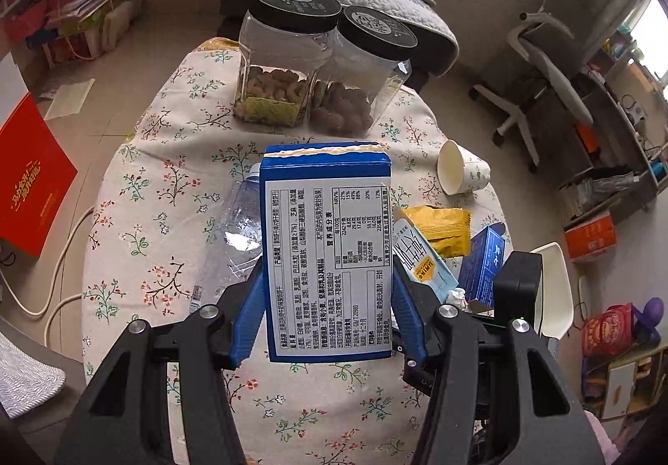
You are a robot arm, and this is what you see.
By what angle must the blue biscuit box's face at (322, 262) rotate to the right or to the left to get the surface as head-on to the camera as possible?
0°
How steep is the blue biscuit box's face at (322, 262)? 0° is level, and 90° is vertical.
28°
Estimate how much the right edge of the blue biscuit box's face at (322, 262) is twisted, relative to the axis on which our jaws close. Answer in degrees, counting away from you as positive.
1
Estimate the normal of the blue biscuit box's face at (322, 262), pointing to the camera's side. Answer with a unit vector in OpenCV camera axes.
(0.05, 0.06, -1.00)
